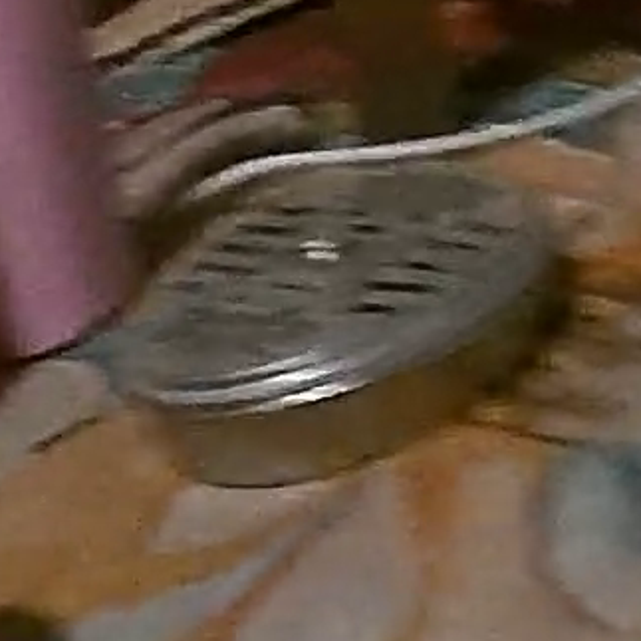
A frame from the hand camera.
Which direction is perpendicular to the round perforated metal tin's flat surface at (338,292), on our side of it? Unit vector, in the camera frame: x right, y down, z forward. x=-0.24, y=-0.85, z=-0.47
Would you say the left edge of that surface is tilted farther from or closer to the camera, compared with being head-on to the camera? Farther from the camera
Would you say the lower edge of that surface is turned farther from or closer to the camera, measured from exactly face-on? Closer to the camera
